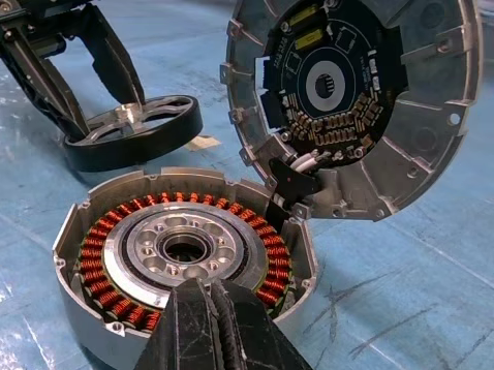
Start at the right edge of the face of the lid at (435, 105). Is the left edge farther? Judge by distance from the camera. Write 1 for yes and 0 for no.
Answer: 1
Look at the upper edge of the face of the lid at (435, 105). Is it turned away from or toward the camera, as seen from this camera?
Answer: toward the camera
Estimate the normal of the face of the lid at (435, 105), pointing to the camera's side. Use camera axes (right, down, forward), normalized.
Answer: [-0.81, 0.24, -0.53]
